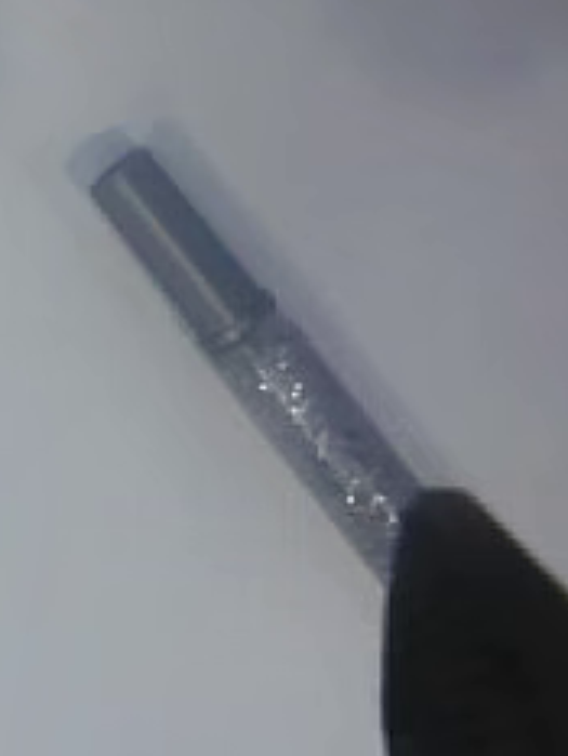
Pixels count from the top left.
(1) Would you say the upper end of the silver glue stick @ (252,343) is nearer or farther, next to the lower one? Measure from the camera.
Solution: nearer
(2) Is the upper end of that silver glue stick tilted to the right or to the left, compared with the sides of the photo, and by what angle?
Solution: 38 degrees left
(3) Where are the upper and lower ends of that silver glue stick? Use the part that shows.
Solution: (96,144) and (415,553)
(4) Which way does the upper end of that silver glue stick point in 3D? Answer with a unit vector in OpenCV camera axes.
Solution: [-0.59, -0.76, -0.28]
